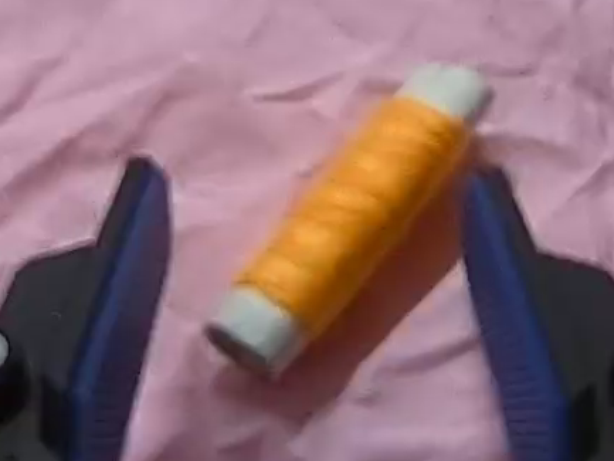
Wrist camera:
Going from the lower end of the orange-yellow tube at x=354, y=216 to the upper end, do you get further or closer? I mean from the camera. further
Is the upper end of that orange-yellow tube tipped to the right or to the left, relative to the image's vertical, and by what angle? right by 38°
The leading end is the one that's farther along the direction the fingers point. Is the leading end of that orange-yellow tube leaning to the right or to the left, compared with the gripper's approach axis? right
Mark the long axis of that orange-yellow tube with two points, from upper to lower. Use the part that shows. x=468, y=66 and x=236, y=361
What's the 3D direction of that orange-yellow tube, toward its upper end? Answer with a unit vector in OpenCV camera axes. x=0.59, y=-0.74, z=0.32
